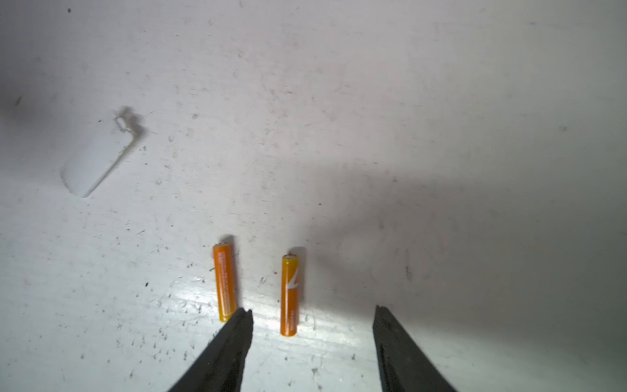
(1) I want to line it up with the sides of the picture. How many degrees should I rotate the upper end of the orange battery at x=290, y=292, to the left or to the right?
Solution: turn it left by 1°
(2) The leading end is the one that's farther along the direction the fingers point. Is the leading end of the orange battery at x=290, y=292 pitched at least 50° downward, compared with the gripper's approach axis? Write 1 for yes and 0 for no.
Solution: 0
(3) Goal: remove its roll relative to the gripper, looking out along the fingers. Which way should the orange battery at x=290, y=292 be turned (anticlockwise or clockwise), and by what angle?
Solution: turn it anticlockwise by 2°
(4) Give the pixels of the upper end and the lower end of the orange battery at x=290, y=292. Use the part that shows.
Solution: x=291, y=253 and x=289, y=336
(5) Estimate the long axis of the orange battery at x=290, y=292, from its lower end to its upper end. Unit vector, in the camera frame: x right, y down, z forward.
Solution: (0.03, -1.00, 0.02)
